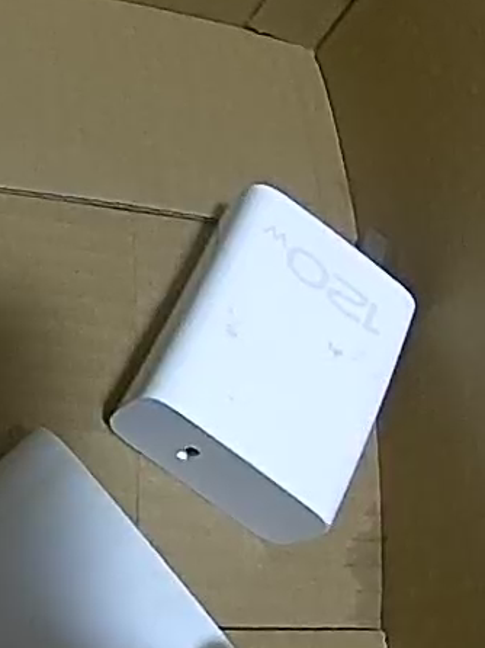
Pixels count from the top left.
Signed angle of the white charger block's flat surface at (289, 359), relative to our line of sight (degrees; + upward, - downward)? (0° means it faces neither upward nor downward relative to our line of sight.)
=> 23
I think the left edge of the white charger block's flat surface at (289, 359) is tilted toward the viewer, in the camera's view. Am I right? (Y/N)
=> Y
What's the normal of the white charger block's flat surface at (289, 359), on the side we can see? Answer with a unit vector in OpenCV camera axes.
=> (0.44, -0.38, -0.81)
